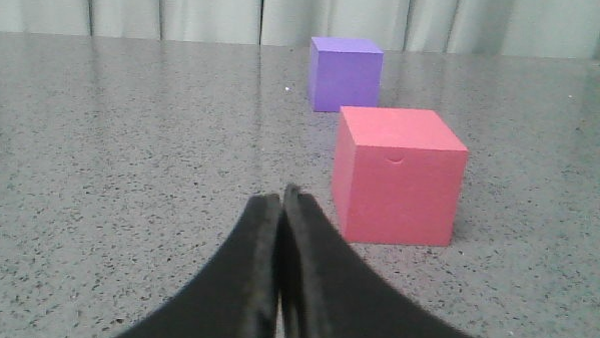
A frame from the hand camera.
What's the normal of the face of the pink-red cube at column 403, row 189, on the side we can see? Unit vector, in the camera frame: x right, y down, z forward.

[0.01, 0.46, -0.89]

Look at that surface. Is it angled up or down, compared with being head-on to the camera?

down

